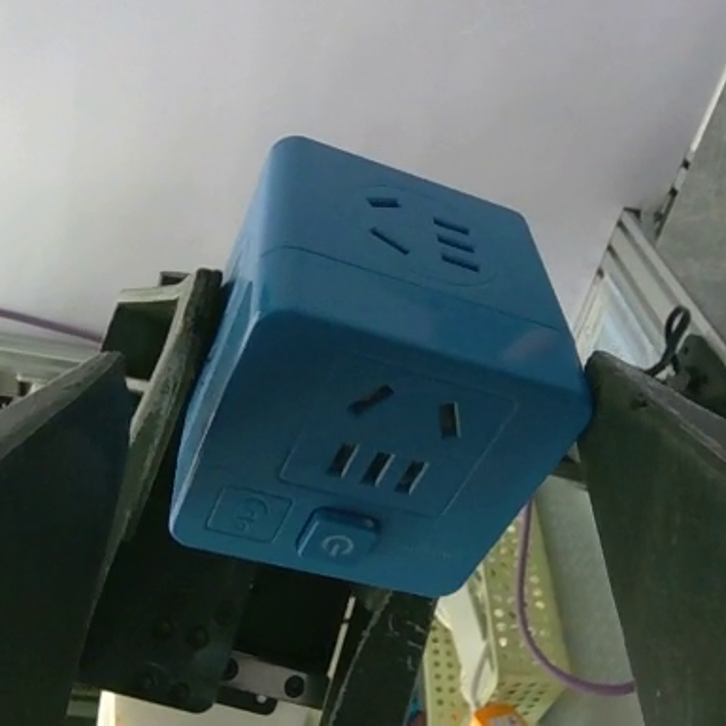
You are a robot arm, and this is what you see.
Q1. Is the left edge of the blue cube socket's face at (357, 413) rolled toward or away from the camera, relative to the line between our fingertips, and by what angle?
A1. 1 degree toward

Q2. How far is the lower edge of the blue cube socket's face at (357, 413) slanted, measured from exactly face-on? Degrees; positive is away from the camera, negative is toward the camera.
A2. 43

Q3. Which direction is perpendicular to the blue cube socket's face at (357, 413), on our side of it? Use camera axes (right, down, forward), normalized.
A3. [0.01, 0.63, -0.78]

